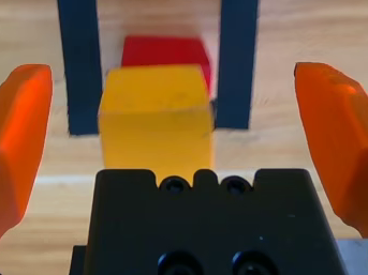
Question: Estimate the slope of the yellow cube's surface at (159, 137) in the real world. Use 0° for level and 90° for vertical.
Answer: 3 degrees

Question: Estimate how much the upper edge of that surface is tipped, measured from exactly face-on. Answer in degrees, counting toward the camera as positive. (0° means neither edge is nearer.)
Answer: 30

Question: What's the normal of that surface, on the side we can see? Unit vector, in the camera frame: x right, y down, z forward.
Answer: (0.04, 0.49, -0.87)

